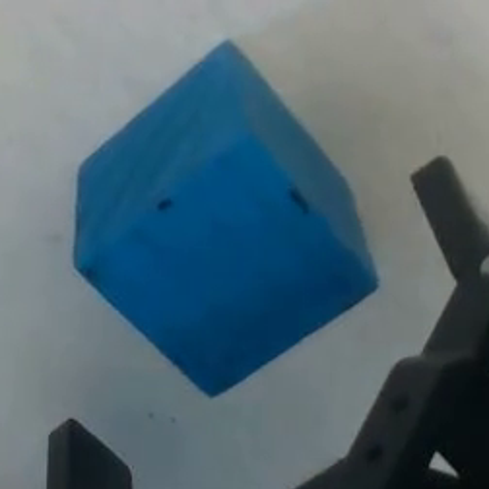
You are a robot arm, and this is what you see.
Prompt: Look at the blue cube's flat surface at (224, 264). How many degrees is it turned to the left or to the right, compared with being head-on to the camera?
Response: right by 2°

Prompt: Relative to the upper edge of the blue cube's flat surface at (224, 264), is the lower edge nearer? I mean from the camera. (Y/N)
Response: N

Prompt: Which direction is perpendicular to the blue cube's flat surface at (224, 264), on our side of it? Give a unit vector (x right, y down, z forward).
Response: x=0.04, y=0.47, z=-0.88

